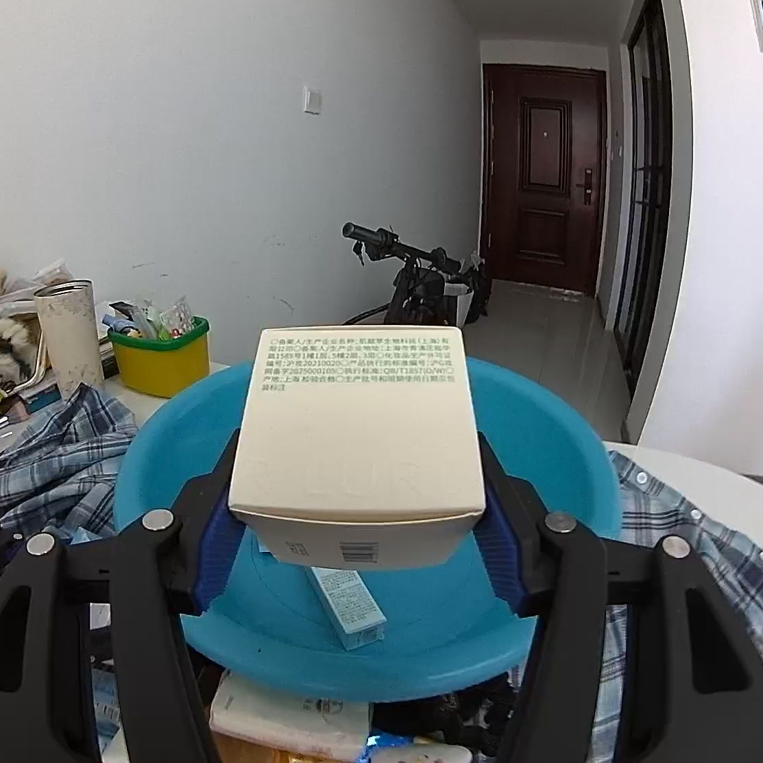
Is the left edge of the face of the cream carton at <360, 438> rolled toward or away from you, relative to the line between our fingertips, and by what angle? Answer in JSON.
{"direction": "away", "degrees": 3}
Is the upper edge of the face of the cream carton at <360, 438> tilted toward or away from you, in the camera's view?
away
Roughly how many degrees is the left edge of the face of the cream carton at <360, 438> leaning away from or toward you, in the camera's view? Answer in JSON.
{"direction": "away", "degrees": 2}
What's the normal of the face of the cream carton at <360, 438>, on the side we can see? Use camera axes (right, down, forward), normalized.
(0.01, -0.58, -0.81)
